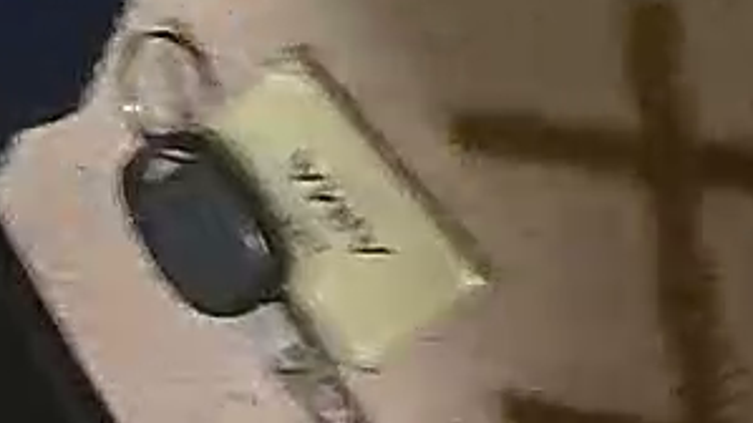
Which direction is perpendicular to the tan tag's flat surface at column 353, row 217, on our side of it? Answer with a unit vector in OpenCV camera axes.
[-0.40, 0.09, -0.91]
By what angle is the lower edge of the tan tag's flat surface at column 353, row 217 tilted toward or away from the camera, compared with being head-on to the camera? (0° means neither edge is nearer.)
6° away
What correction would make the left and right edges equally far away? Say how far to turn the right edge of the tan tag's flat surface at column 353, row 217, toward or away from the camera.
turn it 24° away from the camera
